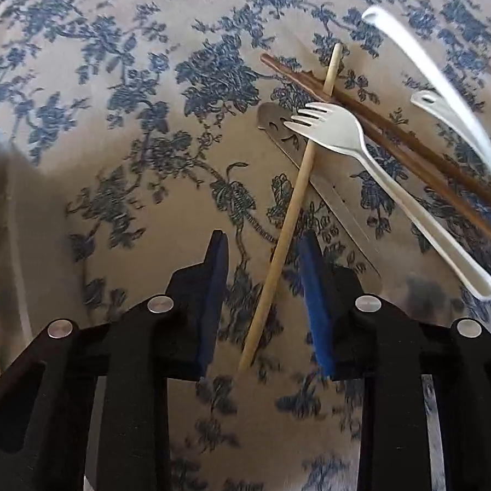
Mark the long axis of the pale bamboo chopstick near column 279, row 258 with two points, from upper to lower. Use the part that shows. column 313, row 141 and column 241, row 371
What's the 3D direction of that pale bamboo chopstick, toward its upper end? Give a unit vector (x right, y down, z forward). x=0.32, y=-0.93, z=0.19
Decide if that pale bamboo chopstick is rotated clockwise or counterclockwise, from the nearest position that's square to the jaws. CW
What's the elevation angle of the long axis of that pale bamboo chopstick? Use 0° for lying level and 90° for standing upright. 3°
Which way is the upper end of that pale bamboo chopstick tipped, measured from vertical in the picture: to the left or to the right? right
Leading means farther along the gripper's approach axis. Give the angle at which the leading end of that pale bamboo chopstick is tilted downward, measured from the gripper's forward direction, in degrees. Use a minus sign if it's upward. -47
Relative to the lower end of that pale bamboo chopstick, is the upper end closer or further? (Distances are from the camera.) further
